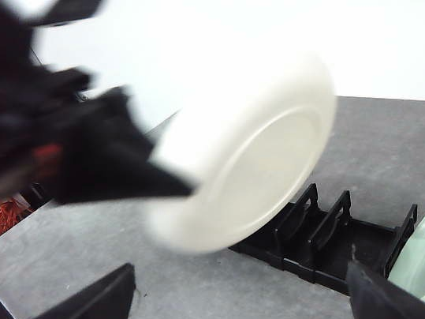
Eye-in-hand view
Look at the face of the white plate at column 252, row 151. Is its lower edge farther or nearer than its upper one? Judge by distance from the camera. farther
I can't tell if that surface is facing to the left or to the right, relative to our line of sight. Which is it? to the right
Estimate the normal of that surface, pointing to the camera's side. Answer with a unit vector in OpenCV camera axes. [0.63, 0.52, -0.57]
